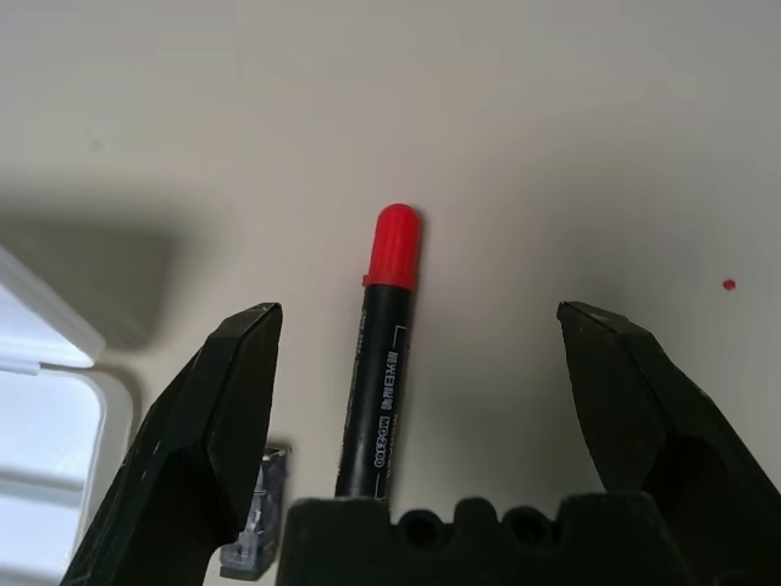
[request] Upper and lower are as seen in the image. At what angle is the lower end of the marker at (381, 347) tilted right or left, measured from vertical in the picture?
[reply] Left by 7°
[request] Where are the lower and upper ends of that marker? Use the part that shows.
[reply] (362, 499) and (398, 203)
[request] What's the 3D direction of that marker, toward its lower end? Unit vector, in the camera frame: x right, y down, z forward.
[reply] x=-0.12, y=0.98, z=-0.18
